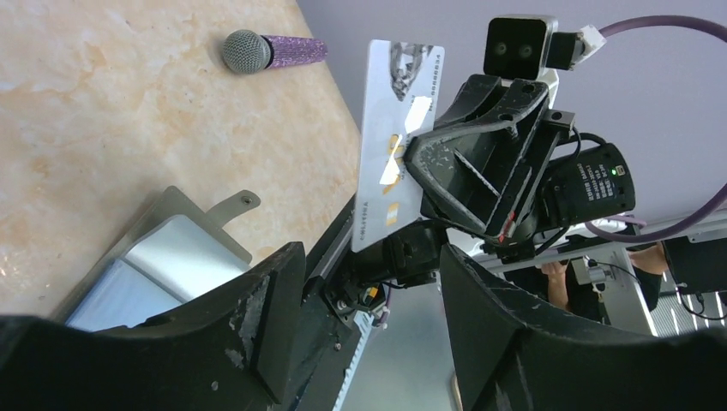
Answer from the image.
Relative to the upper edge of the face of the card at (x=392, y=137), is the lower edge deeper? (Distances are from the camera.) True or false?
true
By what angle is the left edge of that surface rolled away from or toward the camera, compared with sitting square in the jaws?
50 deg toward the camera
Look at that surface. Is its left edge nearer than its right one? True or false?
true
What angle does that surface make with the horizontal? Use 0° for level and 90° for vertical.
36 deg
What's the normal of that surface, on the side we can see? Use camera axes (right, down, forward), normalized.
(0.75, 0.31, -0.58)
